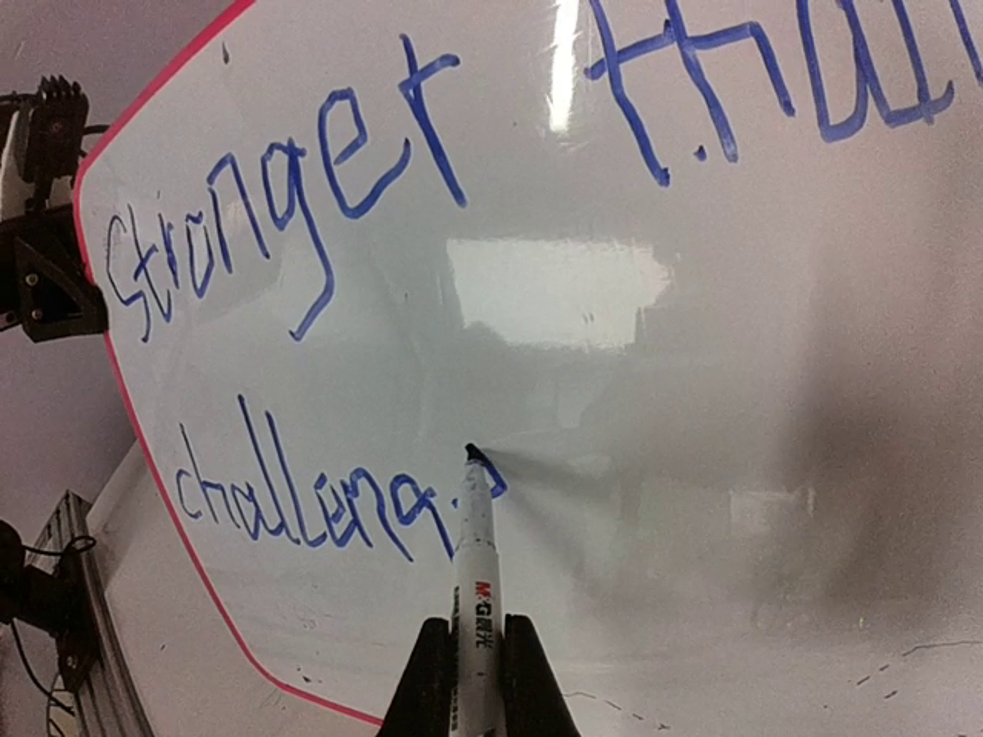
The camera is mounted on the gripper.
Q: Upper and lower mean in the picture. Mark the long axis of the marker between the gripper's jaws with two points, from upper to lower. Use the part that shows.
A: (475,444) and (478,736)
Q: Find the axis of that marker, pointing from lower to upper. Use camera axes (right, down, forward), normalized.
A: [-0.03, -0.39, 0.92]
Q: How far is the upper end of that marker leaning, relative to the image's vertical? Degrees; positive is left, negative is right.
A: 1
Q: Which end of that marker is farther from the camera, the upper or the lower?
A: The upper end
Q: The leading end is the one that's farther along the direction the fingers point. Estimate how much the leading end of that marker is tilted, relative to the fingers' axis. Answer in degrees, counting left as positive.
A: 1
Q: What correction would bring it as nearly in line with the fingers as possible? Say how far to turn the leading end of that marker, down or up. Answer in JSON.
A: {"turn": "up", "degrees": 3}
